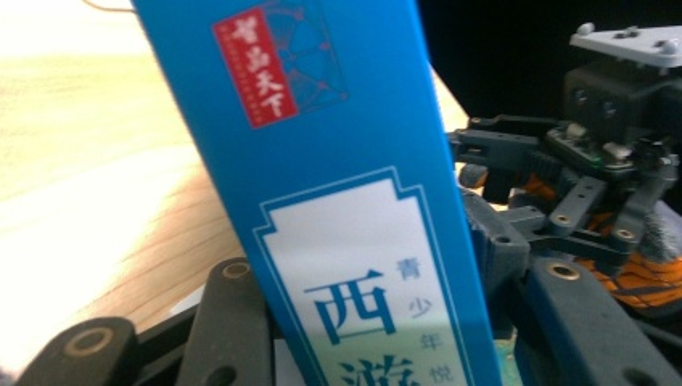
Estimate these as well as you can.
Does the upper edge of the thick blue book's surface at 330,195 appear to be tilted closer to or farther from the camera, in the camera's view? Closer
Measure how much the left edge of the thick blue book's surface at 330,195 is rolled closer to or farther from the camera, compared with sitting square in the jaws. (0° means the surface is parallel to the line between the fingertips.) 1° farther
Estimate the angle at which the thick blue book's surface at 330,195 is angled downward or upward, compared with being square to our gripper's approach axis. 1° down
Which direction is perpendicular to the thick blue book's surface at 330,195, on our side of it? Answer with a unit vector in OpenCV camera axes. (-0.02, 0.33, -0.94)
